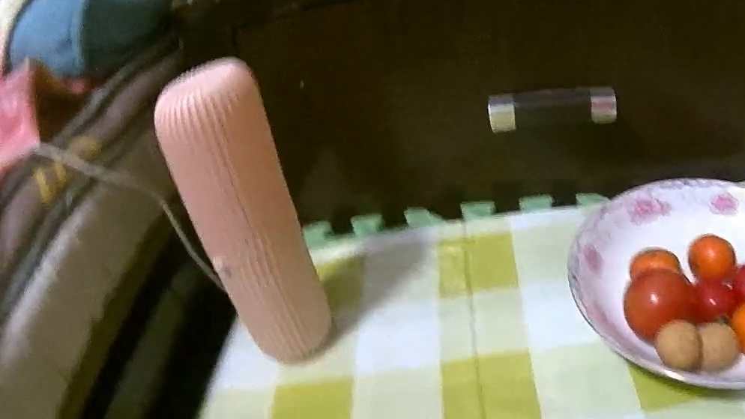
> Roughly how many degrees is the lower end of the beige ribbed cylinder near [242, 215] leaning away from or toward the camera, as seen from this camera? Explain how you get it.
Ends: lower [306, 358]; upper [194, 69]
Axis, upper to lower (right, down, forward): [0.22, 0.82, 0.53]
Result: 30 degrees away from the camera
